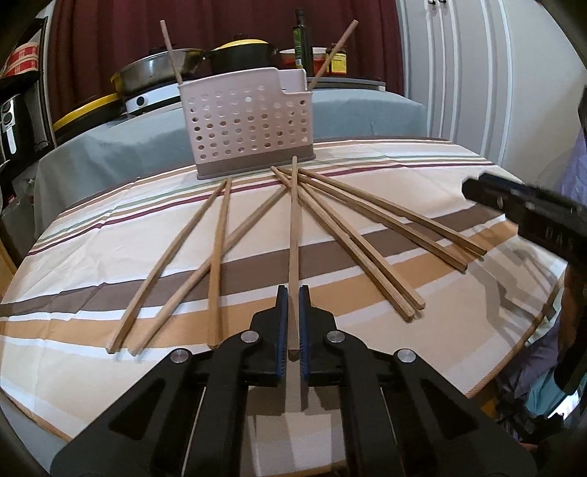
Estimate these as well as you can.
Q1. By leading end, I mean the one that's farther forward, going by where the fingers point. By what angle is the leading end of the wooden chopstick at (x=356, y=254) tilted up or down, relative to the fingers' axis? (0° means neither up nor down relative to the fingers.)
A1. up by 21 deg

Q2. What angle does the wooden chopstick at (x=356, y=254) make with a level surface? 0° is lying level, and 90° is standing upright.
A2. 0 deg

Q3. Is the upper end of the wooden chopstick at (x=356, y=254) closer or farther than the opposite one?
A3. farther

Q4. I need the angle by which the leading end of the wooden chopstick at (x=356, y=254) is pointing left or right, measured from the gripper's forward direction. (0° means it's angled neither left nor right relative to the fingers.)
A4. left by 23 deg

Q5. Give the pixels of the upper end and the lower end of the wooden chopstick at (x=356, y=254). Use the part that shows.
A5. (x=297, y=191) and (x=413, y=318)

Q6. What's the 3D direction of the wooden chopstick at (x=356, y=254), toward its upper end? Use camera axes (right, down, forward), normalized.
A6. (-0.37, -0.55, 0.75)

